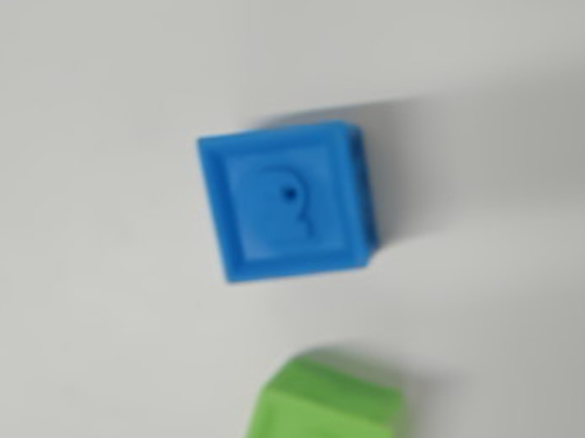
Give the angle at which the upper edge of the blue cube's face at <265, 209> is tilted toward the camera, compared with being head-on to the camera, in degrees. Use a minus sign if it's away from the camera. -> 6
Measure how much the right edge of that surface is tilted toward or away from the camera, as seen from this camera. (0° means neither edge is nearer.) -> 12° toward
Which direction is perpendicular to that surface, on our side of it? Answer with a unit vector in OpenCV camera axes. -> x=-0.18, y=0.12, z=-0.98
